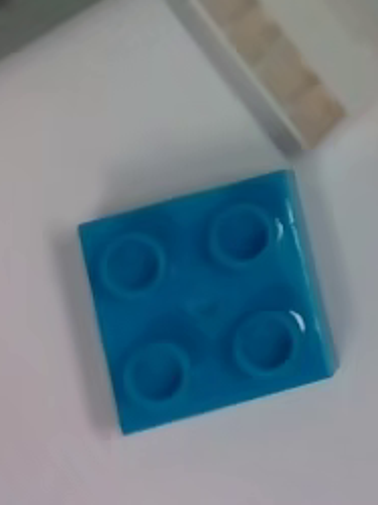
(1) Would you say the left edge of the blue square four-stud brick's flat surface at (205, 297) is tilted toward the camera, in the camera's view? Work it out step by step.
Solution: Normal (right, down, forward): [-0.20, 0.03, -0.98]
Result: No
